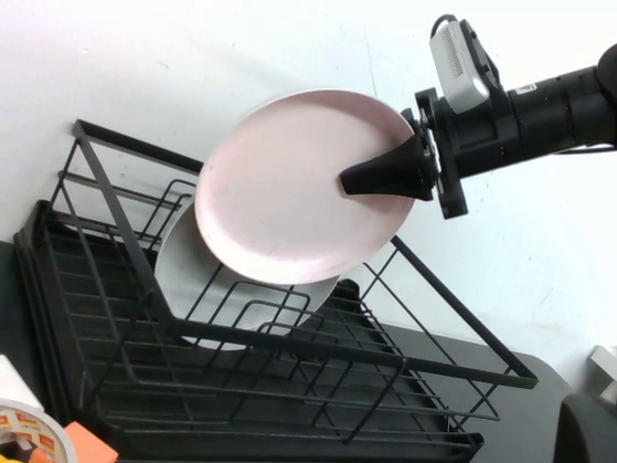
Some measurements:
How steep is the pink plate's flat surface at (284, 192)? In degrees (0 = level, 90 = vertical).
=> 89°
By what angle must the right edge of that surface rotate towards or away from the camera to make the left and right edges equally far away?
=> Turn it towards the camera by 21°
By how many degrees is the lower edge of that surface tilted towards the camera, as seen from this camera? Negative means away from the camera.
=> -31
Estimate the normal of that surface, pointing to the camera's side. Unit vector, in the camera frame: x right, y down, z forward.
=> [0.34, 0.54, -0.77]
